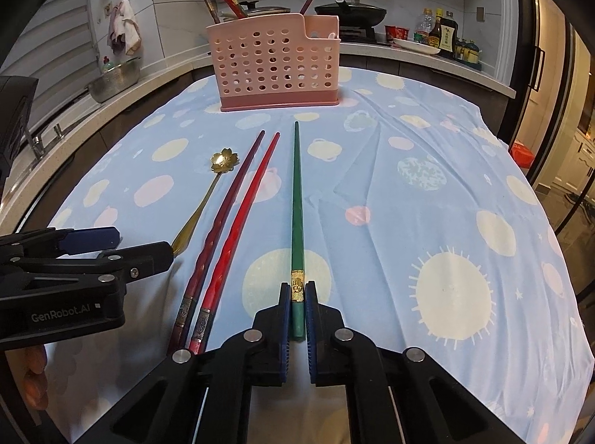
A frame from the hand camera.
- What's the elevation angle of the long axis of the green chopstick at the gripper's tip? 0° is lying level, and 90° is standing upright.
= 2°
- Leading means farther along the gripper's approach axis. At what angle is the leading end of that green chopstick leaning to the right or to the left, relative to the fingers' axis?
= left by 1°
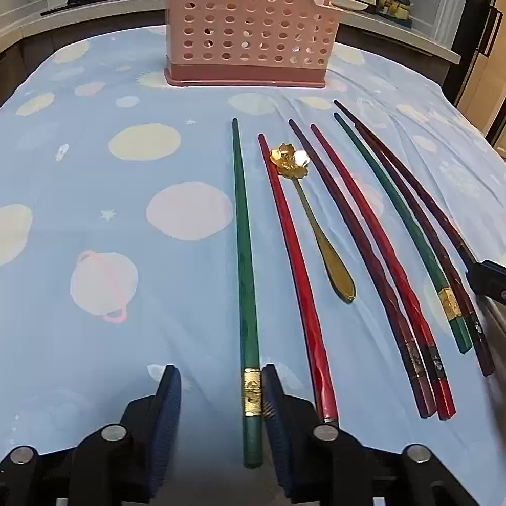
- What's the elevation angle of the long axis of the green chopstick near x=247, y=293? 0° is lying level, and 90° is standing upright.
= 0°
